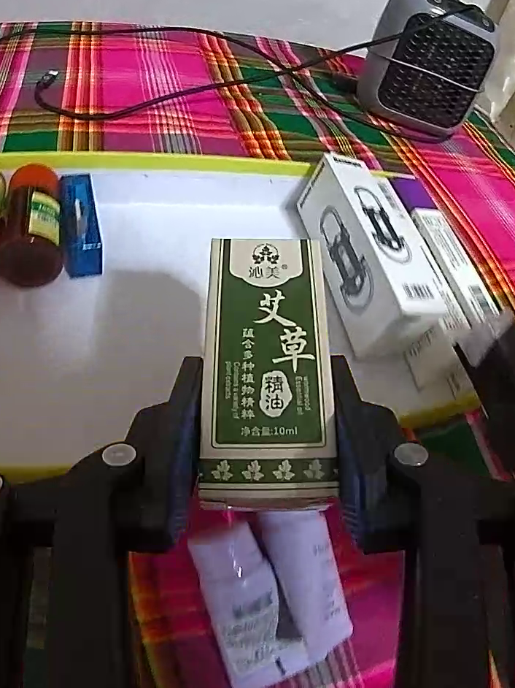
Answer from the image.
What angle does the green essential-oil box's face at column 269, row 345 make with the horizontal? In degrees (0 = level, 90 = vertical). 16°
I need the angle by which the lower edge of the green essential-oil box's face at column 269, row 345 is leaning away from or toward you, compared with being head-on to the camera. 24° toward me
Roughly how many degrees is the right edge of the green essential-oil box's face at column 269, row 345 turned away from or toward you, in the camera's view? 2° away from me
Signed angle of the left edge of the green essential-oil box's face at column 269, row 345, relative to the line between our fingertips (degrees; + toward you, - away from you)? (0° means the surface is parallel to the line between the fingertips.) 1
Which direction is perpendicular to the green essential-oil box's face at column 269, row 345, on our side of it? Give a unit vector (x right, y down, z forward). [0.01, -0.41, -0.91]
